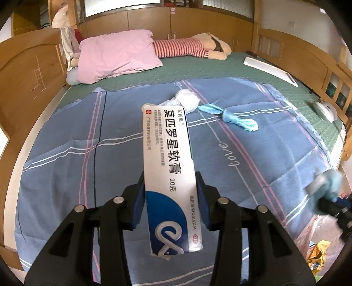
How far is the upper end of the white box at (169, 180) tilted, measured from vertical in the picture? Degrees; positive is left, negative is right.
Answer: 7
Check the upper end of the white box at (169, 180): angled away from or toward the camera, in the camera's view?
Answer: away from the camera
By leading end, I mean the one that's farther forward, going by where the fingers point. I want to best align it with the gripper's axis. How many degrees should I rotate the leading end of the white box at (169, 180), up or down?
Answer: turn it 52° down
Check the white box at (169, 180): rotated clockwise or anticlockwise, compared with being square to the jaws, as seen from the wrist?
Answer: anticlockwise
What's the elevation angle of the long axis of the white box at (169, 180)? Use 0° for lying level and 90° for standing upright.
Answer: 19°
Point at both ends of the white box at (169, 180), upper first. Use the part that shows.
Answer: (160, 103) and (178, 255)
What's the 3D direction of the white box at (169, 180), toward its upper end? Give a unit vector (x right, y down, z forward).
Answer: x=-0.13, y=-0.92, z=0.37
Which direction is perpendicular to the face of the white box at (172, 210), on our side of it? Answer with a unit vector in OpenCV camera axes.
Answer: x=0.18, y=-0.42, z=-0.89
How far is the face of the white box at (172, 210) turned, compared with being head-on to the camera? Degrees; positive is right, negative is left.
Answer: 9
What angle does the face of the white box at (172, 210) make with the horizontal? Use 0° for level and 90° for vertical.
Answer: 19°
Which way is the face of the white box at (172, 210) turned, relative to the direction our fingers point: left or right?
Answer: right
